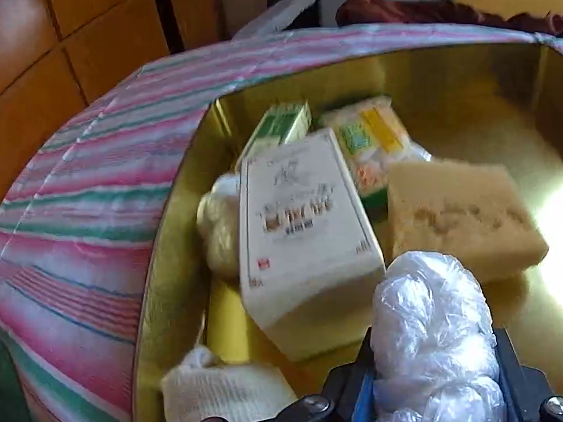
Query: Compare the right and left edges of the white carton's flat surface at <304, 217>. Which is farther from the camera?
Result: The left edge.
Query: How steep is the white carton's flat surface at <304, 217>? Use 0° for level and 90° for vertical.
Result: 3°.
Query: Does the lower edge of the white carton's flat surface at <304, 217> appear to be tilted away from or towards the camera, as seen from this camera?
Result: Towards the camera.
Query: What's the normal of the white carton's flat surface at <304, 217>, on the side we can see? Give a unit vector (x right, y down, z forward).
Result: (-0.32, -0.71, -0.63)
